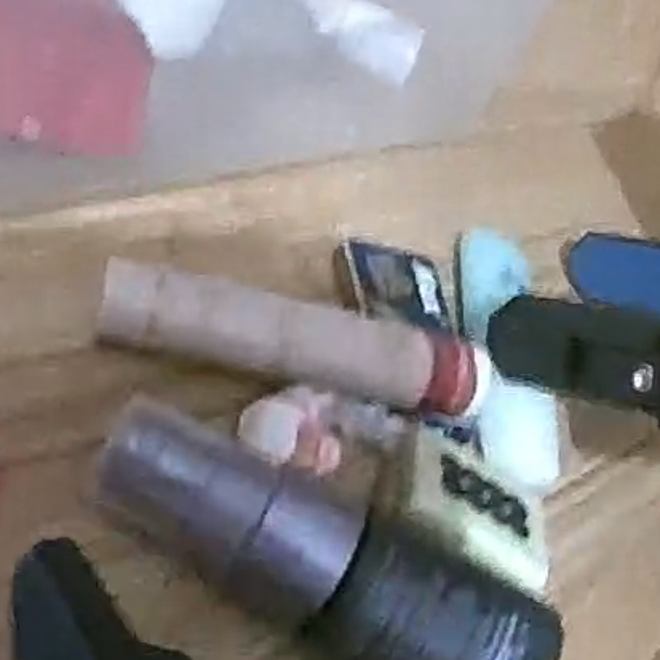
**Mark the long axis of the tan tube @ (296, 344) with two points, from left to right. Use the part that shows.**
(99, 295) and (490, 395)

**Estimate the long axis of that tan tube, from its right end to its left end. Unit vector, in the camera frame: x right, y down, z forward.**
[-0.92, -0.23, -0.31]

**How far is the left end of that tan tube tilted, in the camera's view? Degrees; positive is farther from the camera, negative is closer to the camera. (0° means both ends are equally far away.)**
-17

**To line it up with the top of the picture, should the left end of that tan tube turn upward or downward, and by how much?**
Turn it 14° downward

